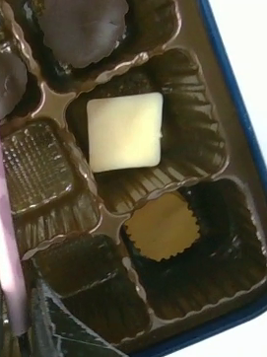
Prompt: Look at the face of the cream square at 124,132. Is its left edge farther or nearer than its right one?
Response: nearer

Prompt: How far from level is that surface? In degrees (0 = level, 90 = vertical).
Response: 3°

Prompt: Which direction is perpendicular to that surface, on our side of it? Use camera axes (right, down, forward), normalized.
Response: x=0.26, y=0.21, z=-0.94

